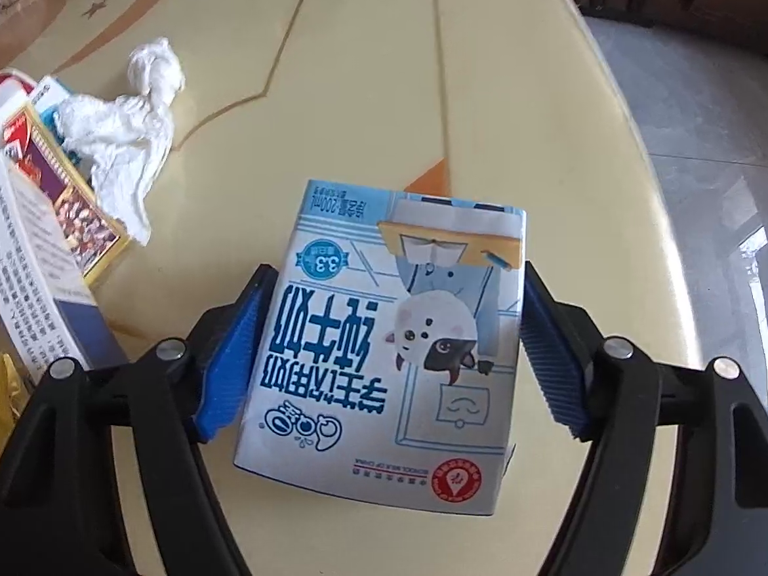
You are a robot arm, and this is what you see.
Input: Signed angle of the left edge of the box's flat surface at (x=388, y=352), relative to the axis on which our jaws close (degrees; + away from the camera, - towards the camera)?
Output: 3
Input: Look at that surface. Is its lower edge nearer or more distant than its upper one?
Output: Nearer.
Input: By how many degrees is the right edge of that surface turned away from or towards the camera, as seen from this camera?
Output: 4 deg towards.
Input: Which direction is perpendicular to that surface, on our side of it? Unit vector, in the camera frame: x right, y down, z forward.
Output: [-0.07, -0.32, -0.95]
